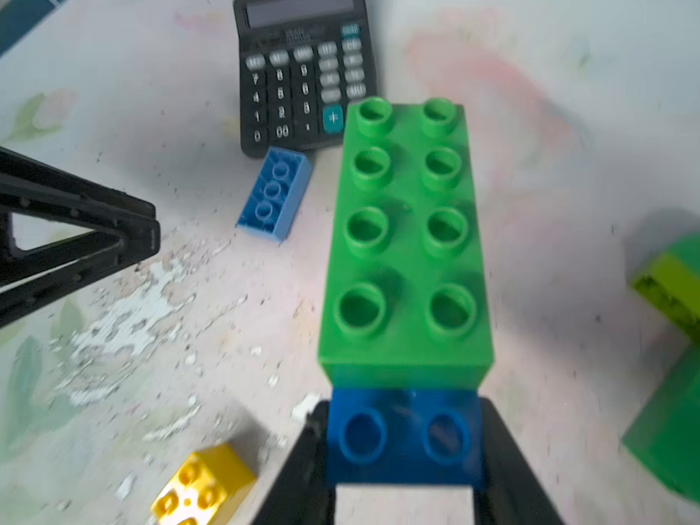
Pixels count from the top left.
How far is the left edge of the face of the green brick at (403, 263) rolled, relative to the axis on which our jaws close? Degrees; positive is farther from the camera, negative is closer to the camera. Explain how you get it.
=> Normal (right, down, forward): (-0.13, -0.41, -0.90)
Line between the fingertips: (0.99, 0.02, -0.12)
Result: 2
